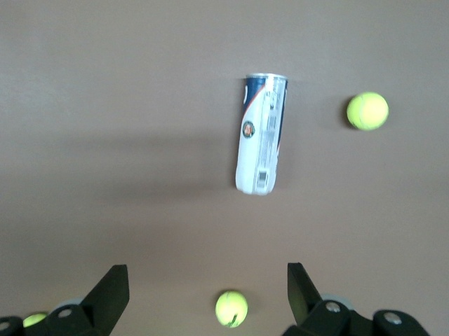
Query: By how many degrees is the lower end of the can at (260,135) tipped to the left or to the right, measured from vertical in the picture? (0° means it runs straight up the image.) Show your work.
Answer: Ends: lower (252,194); upper (269,73)
Result: Left by 8°.
